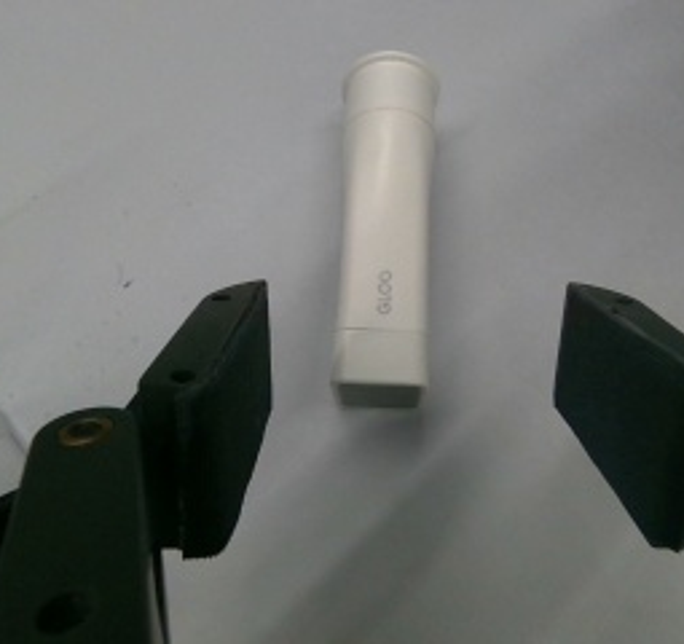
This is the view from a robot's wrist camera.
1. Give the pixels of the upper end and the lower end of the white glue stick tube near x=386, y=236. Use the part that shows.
x=395, y=52 and x=377, y=405
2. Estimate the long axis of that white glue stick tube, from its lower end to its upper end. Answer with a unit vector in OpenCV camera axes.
(0.07, -0.91, 0.40)
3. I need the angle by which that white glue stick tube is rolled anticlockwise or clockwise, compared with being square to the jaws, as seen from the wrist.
4 degrees clockwise.
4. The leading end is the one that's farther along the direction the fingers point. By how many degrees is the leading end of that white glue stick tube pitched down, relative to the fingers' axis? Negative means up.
-49
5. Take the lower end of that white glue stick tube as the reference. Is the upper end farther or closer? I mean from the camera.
Farther.
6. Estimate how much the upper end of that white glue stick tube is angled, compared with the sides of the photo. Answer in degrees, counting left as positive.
-3
